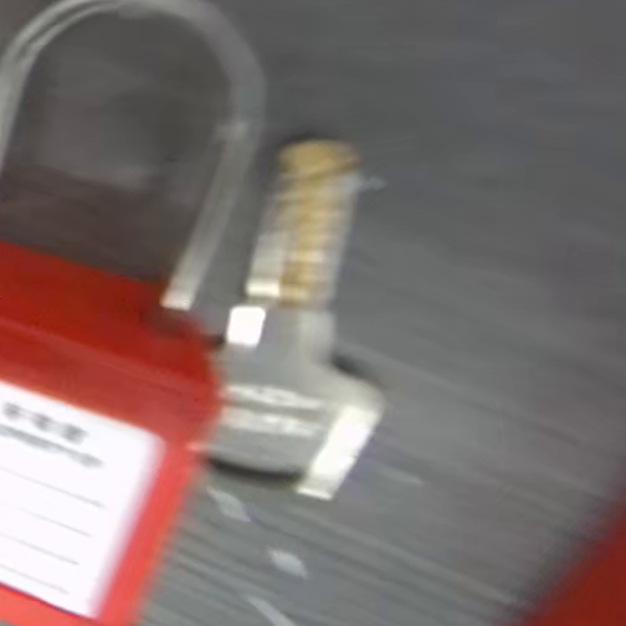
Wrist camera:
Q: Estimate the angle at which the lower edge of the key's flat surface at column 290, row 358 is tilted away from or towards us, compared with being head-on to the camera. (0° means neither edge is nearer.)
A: 37° away
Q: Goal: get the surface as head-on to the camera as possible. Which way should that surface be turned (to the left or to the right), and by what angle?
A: turn it 18° left
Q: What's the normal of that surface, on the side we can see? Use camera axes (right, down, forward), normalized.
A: x=0.28, y=0.55, z=-0.79
